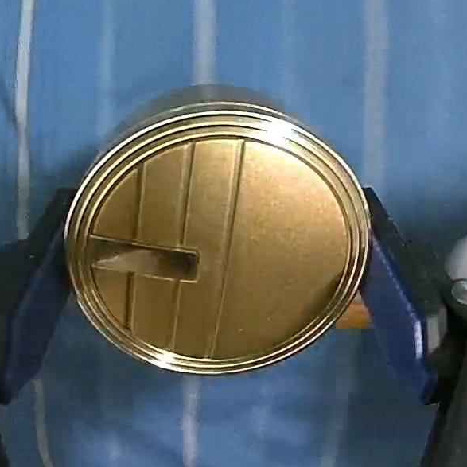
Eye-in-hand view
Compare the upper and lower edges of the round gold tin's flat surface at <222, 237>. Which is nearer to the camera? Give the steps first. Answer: Normal (right, down, forward): [0.07, 0.39, -0.92]
Result: upper
